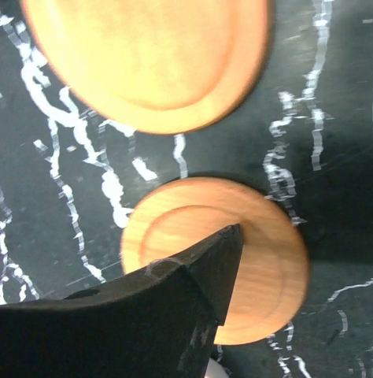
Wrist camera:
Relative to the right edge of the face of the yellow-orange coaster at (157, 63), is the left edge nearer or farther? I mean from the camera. farther
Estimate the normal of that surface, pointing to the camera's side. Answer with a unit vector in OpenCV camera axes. (-0.45, 0.35, -0.82)
